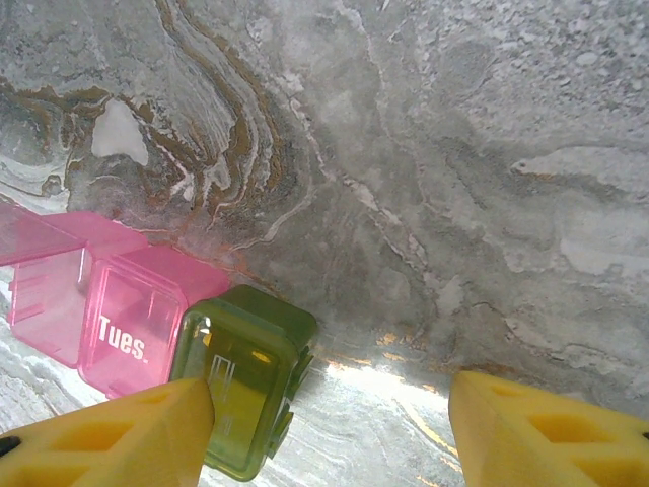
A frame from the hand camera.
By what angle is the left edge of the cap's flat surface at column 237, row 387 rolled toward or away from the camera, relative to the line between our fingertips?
13° away from the camera
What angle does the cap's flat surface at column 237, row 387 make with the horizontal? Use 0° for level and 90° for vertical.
5°
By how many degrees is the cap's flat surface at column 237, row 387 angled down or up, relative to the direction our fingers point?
13° up
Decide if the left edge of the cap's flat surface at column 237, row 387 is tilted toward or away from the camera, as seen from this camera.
away from the camera
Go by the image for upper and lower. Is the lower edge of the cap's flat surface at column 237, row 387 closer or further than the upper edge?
further
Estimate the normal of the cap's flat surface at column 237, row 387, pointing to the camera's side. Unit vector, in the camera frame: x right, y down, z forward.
(-0.23, 0.20, -0.95)
